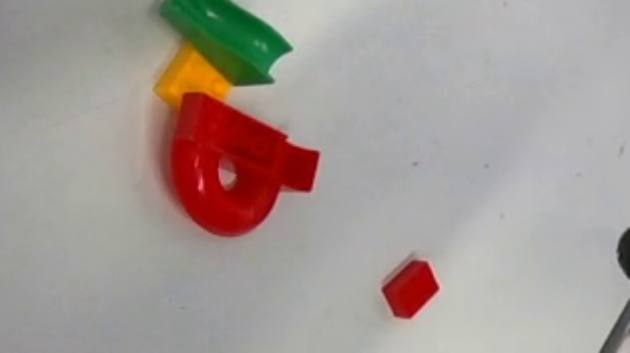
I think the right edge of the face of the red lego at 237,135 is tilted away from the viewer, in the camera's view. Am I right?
Yes
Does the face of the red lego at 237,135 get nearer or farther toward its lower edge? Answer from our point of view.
Farther
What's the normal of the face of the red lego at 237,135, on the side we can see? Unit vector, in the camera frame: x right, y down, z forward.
x=0.57, y=0.25, z=-0.78
